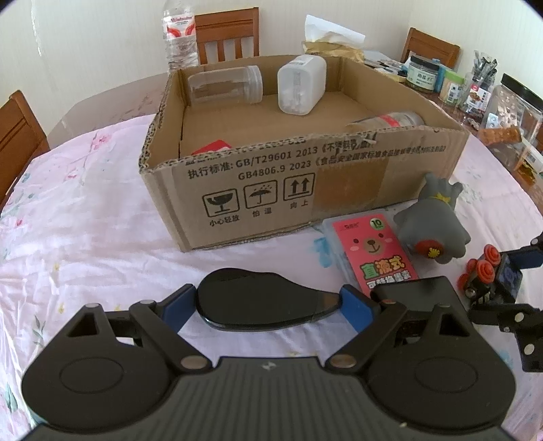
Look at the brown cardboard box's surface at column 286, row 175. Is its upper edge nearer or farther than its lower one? nearer
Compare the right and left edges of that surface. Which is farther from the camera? the right edge
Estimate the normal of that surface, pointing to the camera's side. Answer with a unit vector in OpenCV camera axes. x=0.27, y=0.73, z=-0.63
